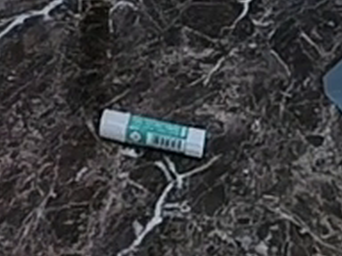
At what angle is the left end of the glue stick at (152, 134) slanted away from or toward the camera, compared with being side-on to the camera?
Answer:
away from the camera by 8 deg
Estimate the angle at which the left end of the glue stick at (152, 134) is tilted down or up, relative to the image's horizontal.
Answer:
up by 12 deg
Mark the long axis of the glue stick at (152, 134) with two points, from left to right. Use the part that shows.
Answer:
(99, 123) and (204, 144)
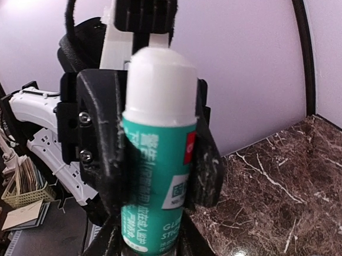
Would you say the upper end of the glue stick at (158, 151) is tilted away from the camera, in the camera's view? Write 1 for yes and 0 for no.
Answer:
0
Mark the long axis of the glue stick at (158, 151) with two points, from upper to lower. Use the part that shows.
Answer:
(163, 48) and (152, 255)
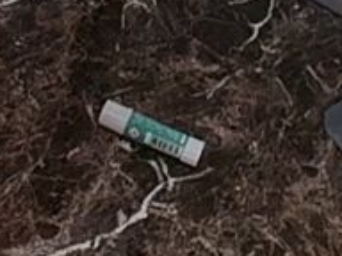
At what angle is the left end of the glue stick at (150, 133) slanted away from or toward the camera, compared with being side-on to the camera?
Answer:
away from the camera by 5 deg
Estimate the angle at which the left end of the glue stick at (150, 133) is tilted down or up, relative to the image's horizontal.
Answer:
up by 24 deg
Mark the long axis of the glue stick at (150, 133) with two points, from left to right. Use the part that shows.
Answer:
(101, 110) and (201, 154)
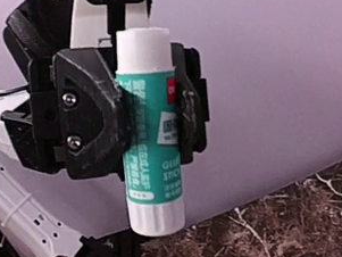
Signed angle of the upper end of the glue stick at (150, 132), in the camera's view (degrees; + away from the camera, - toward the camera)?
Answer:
-11
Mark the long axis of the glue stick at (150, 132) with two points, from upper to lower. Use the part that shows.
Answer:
(143, 28) and (161, 235)
